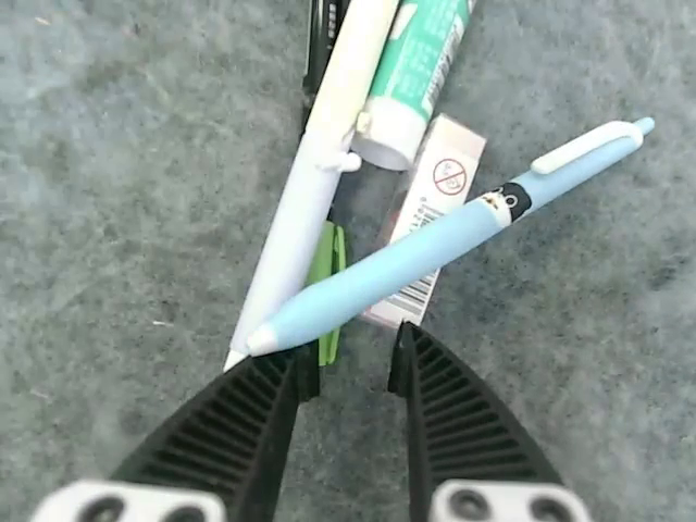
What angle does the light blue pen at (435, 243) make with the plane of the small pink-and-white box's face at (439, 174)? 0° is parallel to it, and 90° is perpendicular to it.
3°
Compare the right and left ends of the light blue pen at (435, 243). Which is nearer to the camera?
The left end
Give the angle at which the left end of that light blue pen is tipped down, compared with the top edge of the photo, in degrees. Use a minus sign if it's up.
30
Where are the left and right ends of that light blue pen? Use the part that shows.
(248, 352) and (652, 117)
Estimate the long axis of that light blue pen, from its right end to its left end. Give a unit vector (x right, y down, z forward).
[-0.85, 0.47, -0.24]
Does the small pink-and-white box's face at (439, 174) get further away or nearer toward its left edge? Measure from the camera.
Nearer
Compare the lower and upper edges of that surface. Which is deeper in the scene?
The upper edge
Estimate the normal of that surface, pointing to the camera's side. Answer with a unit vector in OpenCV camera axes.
[0.17, -0.09, -0.98]
